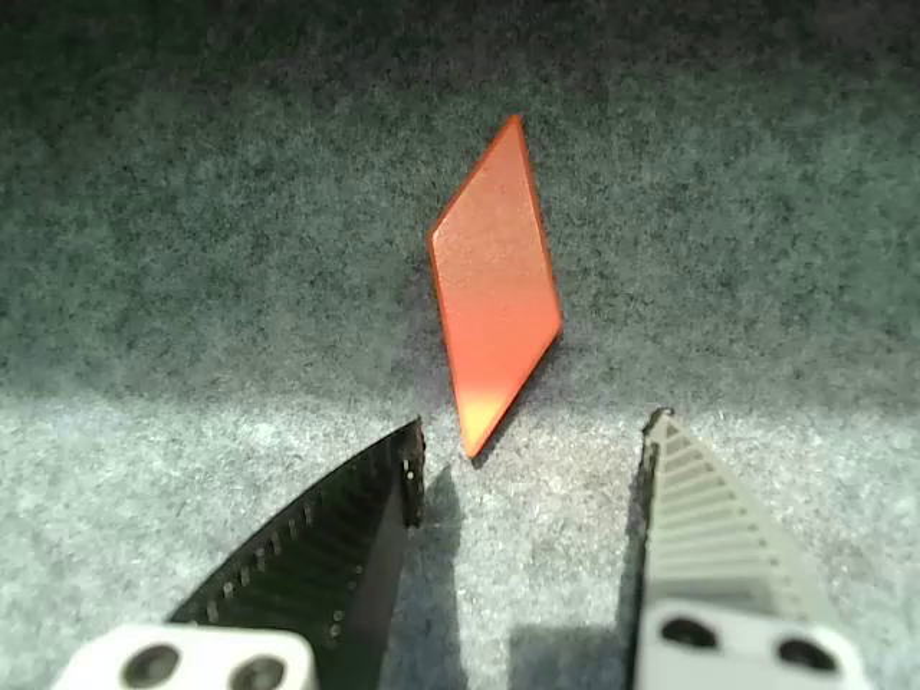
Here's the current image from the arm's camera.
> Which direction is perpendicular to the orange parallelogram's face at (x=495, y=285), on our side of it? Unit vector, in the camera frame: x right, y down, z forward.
[-0.07, -0.08, -0.99]
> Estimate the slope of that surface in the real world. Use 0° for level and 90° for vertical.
3°
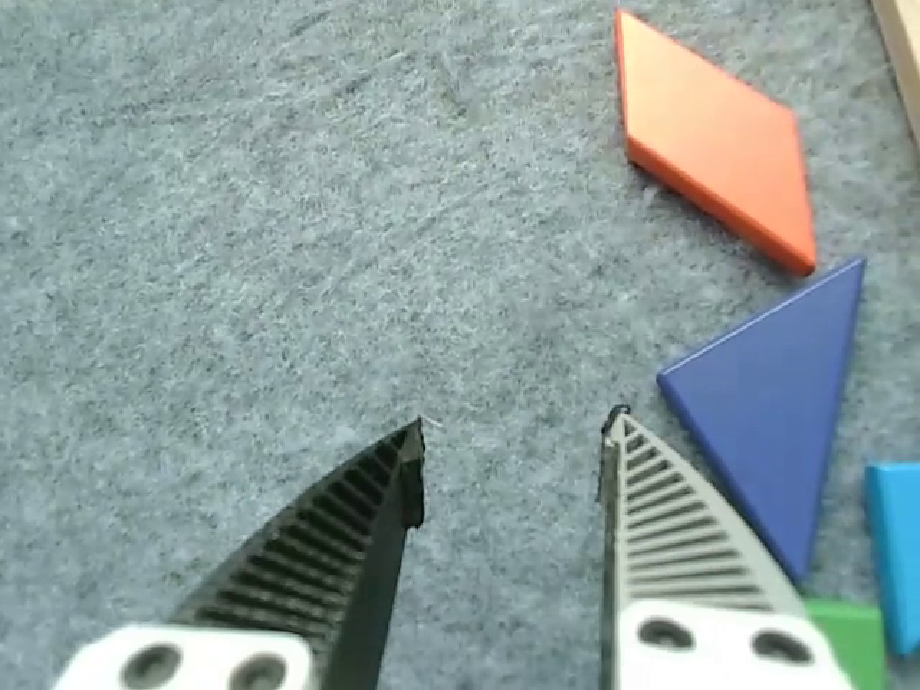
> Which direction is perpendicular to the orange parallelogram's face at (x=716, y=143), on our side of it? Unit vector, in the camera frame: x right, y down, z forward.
[-0.23, -0.20, -0.95]
